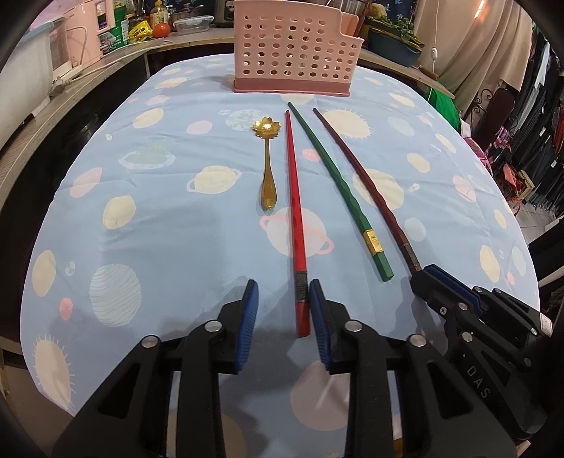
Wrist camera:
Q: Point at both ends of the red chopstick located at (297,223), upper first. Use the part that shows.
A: (287,110) and (304,336)
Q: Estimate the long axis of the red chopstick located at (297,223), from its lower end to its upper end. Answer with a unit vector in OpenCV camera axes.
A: [-0.03, -0.86, 0.51]
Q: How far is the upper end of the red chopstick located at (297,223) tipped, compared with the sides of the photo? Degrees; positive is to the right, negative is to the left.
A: -4
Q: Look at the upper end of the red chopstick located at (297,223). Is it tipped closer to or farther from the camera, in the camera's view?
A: Farther
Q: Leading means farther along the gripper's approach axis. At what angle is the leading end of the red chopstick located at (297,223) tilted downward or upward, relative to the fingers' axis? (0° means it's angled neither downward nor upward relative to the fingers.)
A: Up by 44°
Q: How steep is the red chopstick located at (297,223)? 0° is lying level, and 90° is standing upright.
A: 0°
